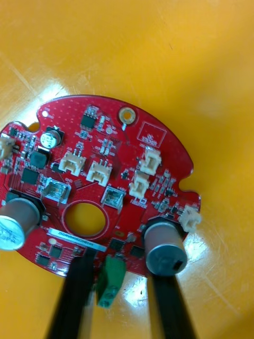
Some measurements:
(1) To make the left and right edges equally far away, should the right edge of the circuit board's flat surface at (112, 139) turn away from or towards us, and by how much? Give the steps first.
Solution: Normal (right, down, forward): x=-0.02, y=0.30, z=-0.95
Result: turn it 5 degrees away from us
